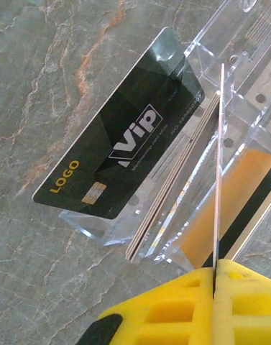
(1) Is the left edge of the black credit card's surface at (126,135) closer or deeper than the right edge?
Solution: closer
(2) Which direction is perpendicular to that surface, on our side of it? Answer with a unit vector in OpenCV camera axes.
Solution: (0.64, 0.50, -0.58)
